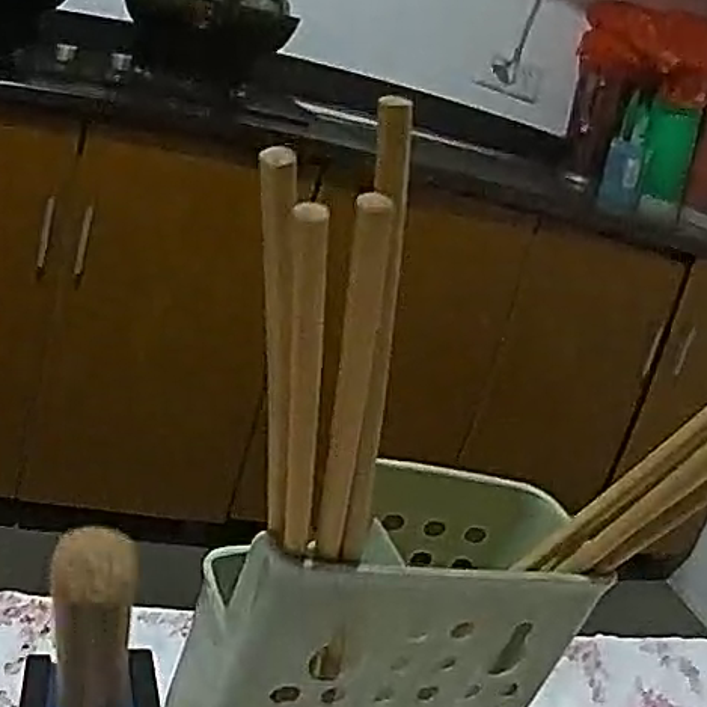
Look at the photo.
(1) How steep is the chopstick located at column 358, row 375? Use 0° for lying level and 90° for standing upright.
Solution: 65°.
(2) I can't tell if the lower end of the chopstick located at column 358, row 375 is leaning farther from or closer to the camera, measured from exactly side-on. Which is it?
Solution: Farther.
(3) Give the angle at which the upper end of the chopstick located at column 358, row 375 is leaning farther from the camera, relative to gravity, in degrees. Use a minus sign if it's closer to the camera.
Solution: -24
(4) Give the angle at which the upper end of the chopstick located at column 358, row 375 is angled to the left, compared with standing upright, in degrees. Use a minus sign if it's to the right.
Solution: 8
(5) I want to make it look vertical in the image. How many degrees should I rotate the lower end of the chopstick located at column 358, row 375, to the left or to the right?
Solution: Turn it 8° right.
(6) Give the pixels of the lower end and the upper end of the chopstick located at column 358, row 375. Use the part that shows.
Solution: column 328, row 557 and column 381, row 191
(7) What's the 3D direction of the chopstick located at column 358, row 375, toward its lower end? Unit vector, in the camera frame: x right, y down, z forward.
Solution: x=-0.11, y=0.75, z=0.65
